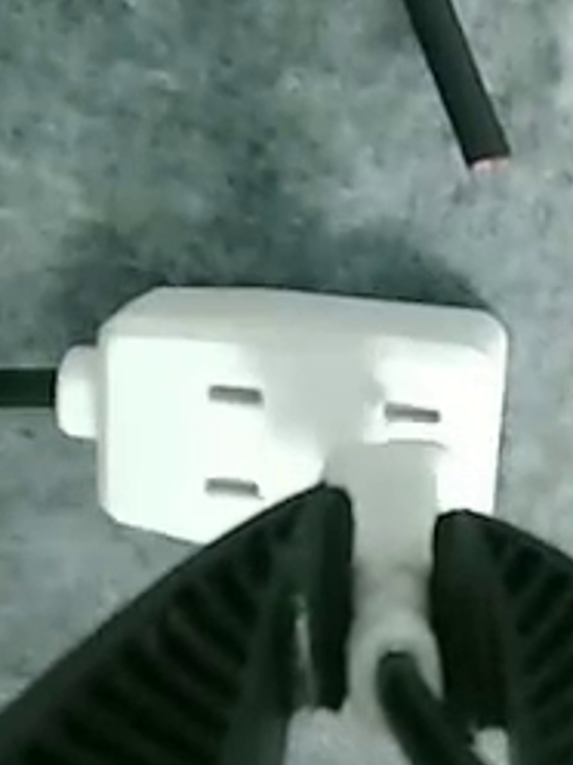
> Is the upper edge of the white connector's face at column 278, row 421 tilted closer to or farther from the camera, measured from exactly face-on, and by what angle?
Closer by 18 deg.
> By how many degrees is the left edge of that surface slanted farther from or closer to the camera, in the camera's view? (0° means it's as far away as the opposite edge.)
Farther by 16 deg.
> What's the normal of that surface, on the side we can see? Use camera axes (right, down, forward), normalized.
x=-0.26, y=0.27, z=-0.93
